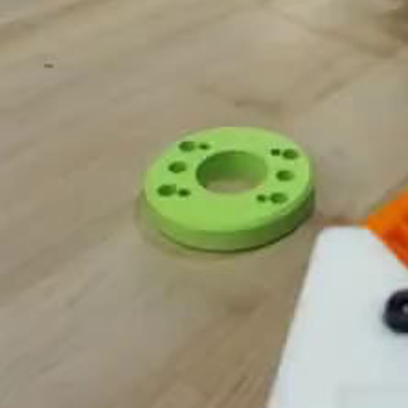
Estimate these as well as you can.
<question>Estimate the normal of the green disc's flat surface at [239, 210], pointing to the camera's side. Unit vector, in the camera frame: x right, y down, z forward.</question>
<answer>[-0.11, -0.72, -0.68]</answer>
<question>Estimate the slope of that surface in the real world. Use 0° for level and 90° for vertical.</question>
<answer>1°.</answer>
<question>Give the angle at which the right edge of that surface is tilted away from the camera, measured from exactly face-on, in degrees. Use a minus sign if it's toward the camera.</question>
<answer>-7</answer>
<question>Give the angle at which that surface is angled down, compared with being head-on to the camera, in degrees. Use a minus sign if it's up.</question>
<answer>-46</answer>
